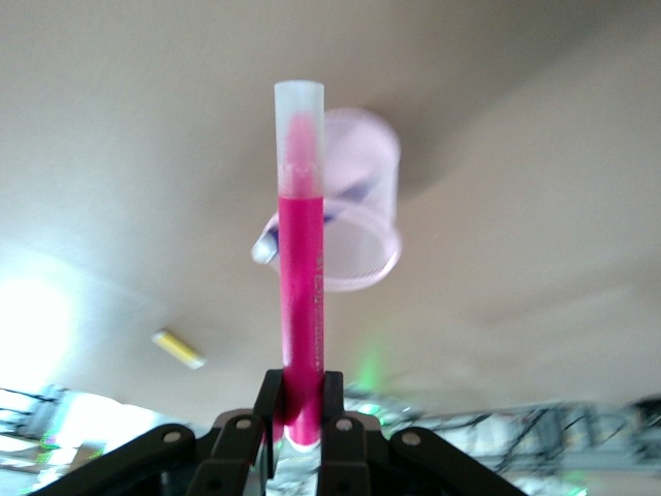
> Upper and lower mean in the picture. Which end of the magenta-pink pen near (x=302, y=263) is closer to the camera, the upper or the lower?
upper
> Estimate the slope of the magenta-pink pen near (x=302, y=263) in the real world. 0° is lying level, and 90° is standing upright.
37°
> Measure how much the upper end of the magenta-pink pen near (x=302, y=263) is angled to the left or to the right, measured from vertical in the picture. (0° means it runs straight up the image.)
0°
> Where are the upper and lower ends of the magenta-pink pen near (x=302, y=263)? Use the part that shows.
(x=302, y=80) and (x=302, y=450)
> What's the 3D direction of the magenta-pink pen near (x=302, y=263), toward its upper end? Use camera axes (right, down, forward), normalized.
[0.02, -0.96, -0.27]
